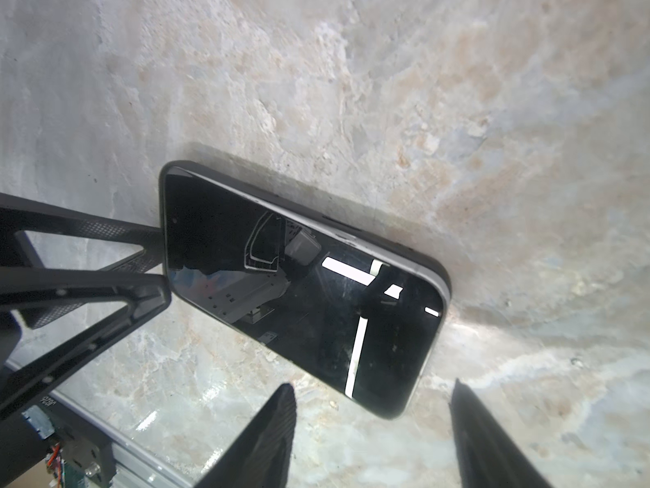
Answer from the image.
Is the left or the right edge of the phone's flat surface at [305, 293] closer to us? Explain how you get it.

Normal (right, down, forward): [-0.47, 0.31, -0.82]
Result: Right.

